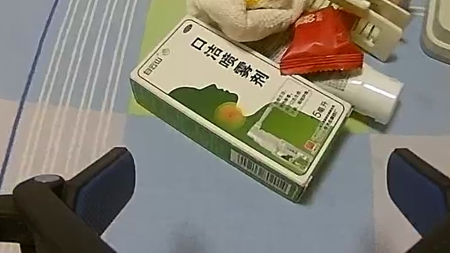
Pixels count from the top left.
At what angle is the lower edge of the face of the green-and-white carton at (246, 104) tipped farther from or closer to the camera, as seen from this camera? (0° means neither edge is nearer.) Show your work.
Normal (right, down, forward): (0.00, -0.42, -0.91)
Result: closer to the camera by 28 deg
